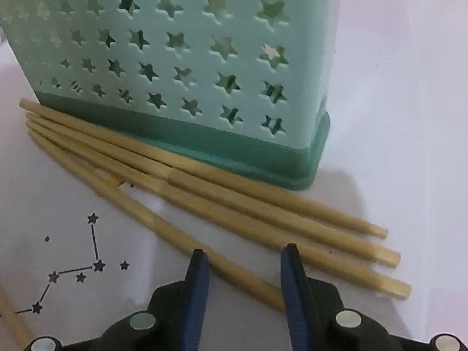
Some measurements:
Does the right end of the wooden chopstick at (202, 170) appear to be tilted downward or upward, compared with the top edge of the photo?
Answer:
down
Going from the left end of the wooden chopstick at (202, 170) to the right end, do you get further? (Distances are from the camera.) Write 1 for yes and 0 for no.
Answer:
0
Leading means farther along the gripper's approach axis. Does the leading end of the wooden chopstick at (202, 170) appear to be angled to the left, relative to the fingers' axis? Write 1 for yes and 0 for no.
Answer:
1
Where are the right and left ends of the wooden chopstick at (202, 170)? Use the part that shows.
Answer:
(387, 235) and (19, 103)
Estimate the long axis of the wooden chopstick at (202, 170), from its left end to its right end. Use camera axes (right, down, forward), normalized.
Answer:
[0.91, 0.32, -0.25]
